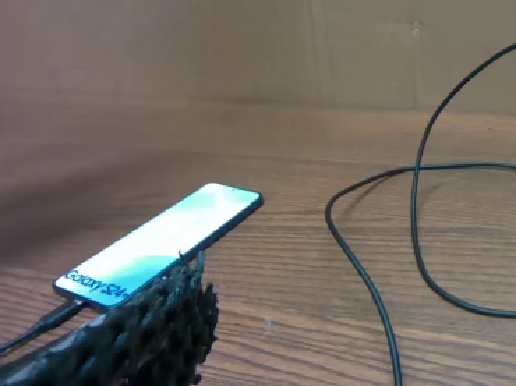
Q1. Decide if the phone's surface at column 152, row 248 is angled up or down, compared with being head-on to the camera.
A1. up

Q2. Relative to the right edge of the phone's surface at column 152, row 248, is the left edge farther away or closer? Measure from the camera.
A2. farther away

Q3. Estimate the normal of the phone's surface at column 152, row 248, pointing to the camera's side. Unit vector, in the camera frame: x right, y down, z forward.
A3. x=-0.22, y=-0.84, z=-0.50

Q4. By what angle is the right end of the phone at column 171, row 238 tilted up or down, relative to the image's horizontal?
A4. up by 34 degrees

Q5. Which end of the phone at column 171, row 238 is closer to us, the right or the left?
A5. left

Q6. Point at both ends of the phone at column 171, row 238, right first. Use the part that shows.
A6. column 253, row 183 and column 68, row 306

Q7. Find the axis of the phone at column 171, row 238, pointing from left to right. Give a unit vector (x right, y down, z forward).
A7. x=0.68, y=-0.50, z=0.54

